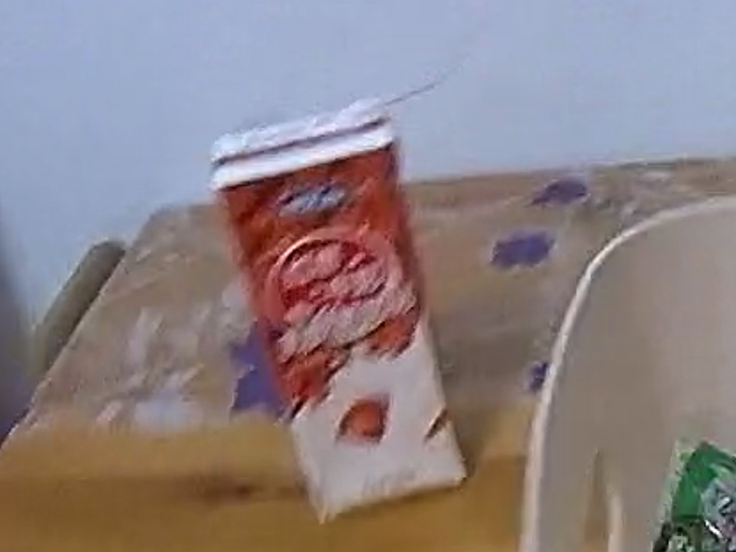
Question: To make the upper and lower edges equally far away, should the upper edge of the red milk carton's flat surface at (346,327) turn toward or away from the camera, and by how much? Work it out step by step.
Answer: Normal (right, down, forward): (0.10, 0.46, -0.88)
Result: Turn it 30° away from the camera

